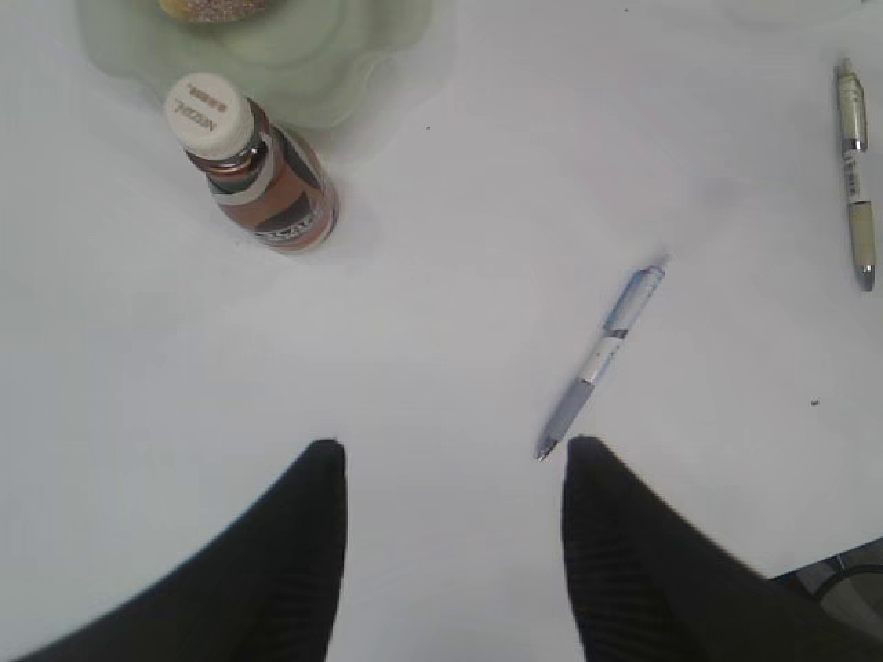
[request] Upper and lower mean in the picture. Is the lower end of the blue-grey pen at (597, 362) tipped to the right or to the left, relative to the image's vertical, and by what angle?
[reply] Left by 30°
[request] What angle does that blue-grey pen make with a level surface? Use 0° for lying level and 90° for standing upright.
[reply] 1°
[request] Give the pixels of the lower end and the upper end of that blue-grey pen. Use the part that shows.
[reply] (539, 460) and (655, 262)
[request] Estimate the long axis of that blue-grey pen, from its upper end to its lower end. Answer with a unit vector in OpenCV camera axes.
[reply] x=-0.52, y=0.85, z=-0.07
